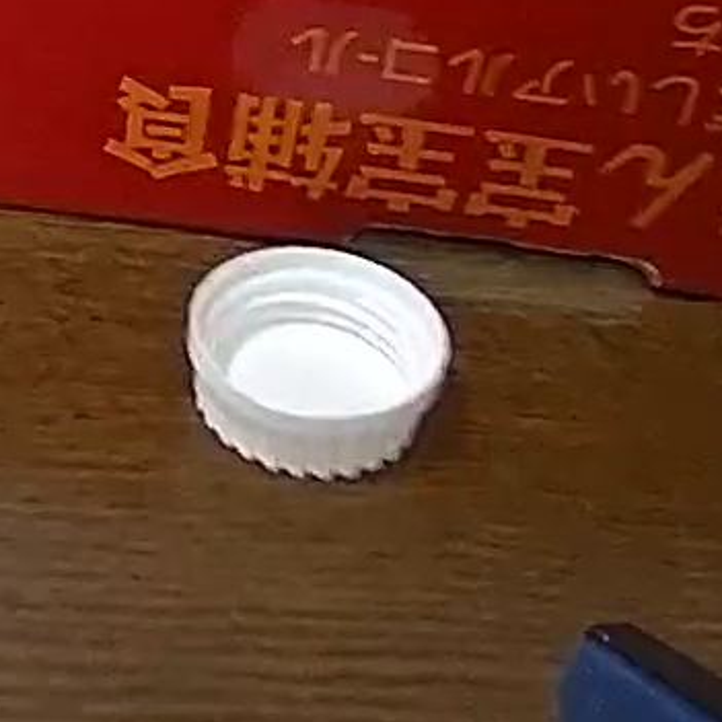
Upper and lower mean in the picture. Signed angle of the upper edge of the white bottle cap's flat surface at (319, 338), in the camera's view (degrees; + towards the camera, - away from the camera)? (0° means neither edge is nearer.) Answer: -41
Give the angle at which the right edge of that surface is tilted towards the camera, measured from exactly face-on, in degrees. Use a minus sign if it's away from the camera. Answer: -6
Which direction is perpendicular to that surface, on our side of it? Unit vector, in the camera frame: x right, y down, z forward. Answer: (0.09, -0.65, -0.76)
